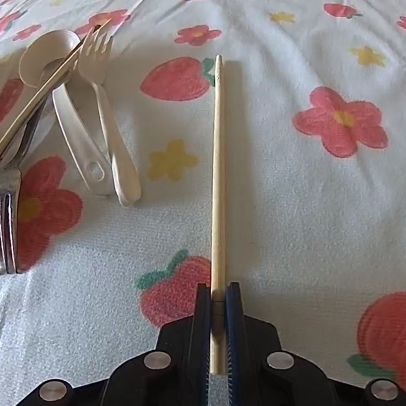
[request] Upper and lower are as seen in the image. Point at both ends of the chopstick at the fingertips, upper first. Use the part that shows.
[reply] (219, 56) and (217, 374)
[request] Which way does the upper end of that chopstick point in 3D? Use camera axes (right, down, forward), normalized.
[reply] x=0.03, y=-0.83, z=0.56
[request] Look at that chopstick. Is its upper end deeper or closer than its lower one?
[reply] deeper
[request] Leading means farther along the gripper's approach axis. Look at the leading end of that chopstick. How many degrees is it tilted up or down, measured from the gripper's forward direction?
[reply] 43° up
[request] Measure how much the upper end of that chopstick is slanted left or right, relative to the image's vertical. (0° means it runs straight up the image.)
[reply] 0°
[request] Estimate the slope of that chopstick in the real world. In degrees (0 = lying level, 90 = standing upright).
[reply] 1°
